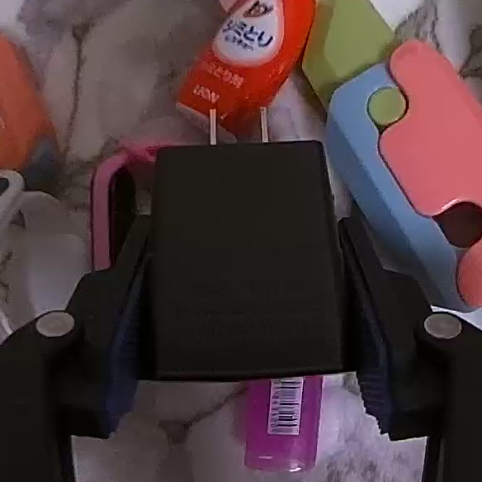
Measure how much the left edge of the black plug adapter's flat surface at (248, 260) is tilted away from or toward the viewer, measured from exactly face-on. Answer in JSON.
{"direction": "away", "degrees": 4}
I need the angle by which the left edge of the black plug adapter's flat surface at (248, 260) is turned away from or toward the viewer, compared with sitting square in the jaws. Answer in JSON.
{"direction": "away", "degrees": 5}
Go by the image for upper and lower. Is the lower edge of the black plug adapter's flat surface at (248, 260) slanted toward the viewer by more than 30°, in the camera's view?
no
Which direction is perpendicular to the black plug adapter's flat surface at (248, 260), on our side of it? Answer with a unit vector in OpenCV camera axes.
[-0.08, -0.32, -0.94]
